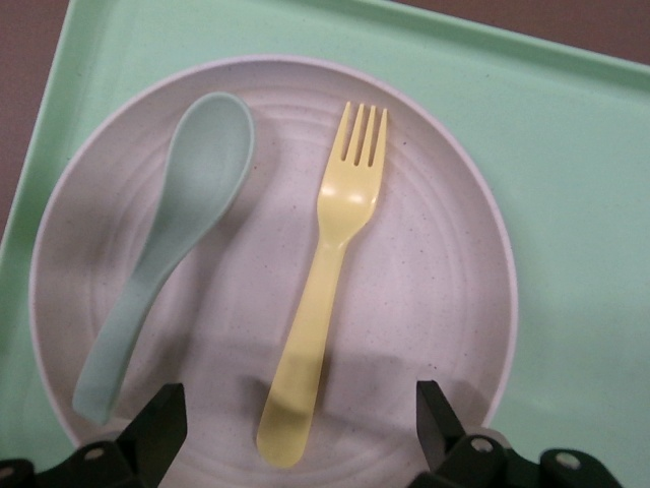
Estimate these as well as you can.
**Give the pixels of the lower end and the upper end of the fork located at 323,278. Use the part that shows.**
272,465 and 370,105

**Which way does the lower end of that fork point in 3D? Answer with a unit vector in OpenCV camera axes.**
(-0.26, 0.96, 0.04)

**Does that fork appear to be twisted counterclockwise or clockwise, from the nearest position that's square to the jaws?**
Clockwise

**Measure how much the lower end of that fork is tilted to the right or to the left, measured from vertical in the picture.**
15 deg to the left

